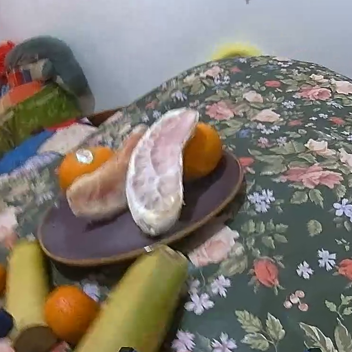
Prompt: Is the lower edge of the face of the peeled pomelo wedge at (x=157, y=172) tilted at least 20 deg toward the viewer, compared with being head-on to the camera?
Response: Yes

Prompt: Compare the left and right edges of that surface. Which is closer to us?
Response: Right

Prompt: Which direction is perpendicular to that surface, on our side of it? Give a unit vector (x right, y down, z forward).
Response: (-0.34, -0.49, -0.80)

